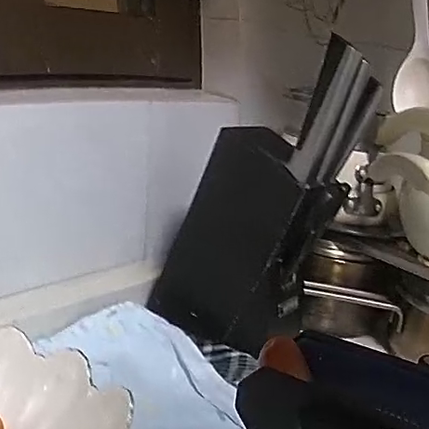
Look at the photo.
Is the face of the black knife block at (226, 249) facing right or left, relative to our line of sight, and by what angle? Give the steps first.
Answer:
Normal (right, down, forward): (-0.56, 0.15, -0.81)
Result: left by 34 degrees
